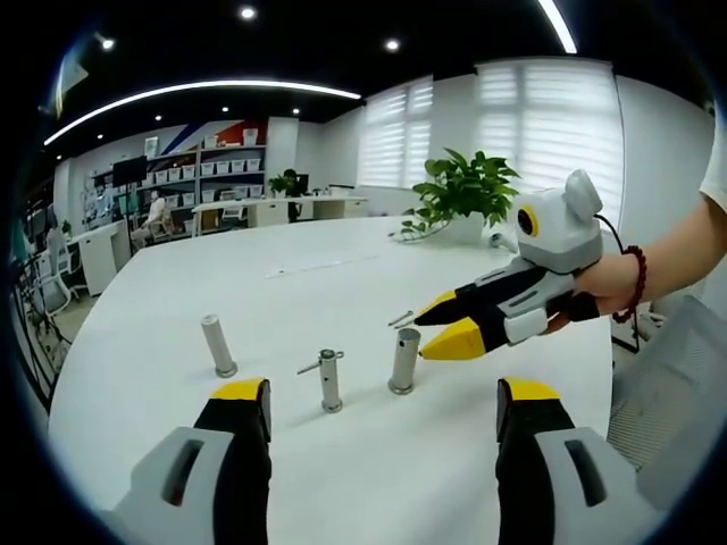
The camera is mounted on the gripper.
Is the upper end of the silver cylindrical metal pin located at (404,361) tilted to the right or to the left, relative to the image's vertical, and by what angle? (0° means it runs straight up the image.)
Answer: right by 9°
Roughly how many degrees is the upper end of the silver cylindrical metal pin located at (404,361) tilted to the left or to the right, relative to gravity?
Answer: left by 1°
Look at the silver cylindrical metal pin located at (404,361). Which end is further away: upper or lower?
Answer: lower
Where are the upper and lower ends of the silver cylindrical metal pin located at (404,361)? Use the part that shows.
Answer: (409,328) and (399,394)
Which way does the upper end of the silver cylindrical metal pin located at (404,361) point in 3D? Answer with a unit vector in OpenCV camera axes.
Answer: (0.03, -0.93, -0.36)
